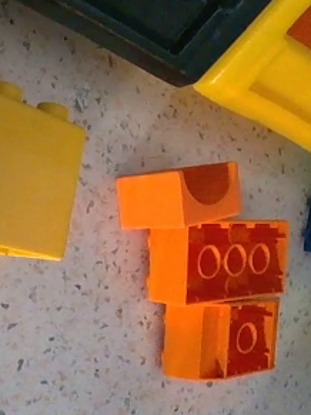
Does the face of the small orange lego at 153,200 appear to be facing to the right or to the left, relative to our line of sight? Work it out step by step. Normal (right, down, forward): x=-0.70, y=0.10, z=-0.71
Result: Left
